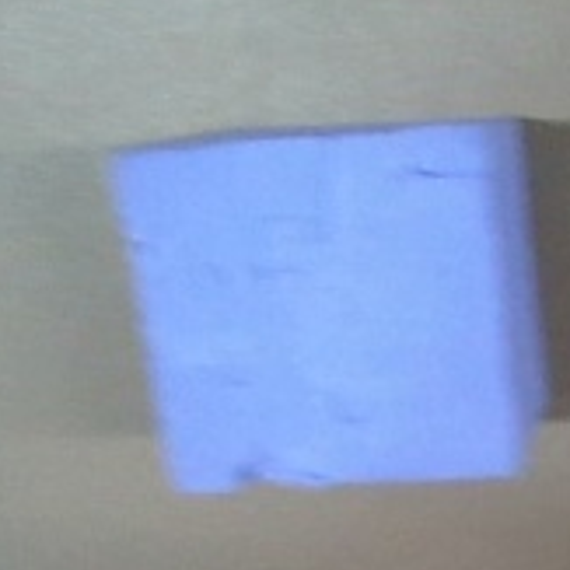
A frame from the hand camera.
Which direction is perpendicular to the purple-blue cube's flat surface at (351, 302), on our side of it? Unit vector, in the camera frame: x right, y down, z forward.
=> (-0.25, 0.15, -0.95)
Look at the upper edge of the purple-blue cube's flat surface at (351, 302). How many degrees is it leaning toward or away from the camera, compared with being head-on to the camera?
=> 10 degrees toward
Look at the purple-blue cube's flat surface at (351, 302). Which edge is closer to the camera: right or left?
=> Right
